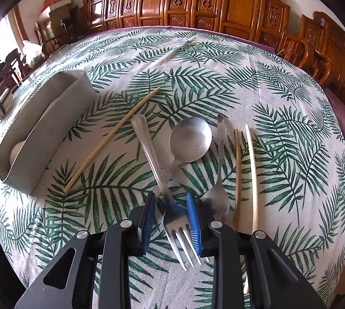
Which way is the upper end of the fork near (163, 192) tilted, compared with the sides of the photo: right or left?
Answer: Left.
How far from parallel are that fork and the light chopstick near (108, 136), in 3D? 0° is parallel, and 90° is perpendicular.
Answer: 53°.
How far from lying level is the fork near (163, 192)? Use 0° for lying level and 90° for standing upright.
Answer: 0°.
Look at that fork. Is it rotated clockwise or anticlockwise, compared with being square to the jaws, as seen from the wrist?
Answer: Anticlockwise.
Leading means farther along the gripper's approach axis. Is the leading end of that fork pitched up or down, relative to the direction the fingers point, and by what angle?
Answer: Up by 49°.
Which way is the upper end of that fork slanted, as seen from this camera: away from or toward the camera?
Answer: Away.
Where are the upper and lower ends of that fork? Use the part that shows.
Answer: (139, 114) and (191, 269)
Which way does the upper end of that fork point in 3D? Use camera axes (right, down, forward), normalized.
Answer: (-0.33, -0.83, 0.45)
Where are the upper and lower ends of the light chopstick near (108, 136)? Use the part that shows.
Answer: (159, 87) and (64, 193)
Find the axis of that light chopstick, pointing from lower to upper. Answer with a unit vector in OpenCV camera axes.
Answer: (0.56, -0.75, 0.36)
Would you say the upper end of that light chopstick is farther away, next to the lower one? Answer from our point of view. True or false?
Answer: True.
